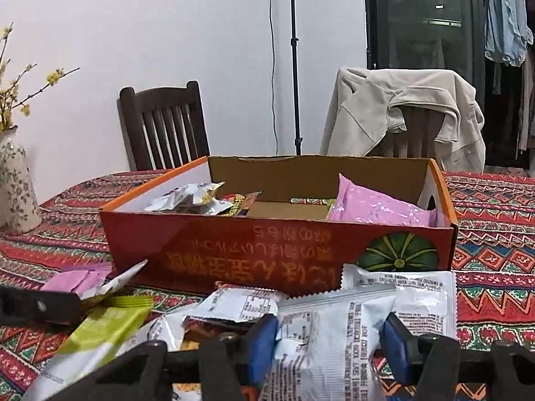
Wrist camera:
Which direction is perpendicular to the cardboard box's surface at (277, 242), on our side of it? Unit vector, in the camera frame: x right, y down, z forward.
x=-0.35, y=0.39, z=-0.85
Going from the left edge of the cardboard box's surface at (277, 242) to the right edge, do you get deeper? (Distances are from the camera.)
Nope
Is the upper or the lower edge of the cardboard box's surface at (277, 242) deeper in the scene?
The lower edge
